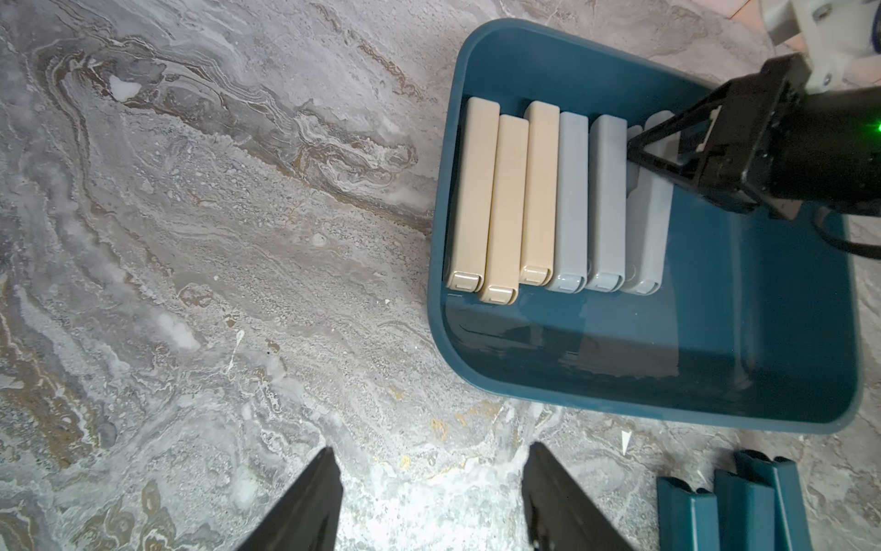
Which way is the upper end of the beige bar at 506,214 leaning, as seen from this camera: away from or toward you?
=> away from me
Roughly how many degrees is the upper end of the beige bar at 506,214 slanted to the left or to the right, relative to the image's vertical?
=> 5° to the right
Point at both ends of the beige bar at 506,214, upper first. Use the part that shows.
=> 515,115 and 499,304
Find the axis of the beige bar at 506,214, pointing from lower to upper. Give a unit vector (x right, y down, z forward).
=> (0.13, -0.97, 0.20)
